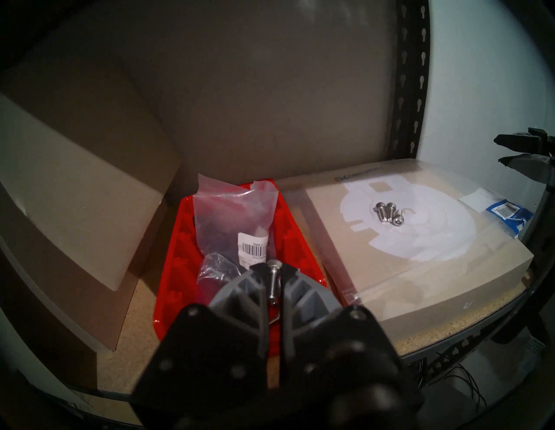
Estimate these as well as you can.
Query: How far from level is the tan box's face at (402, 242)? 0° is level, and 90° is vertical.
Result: 0 degrees.
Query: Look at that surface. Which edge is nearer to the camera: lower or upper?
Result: Lower.
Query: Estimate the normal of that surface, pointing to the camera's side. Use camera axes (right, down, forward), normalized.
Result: x=-0.12, y=-0.81, z=-0.58
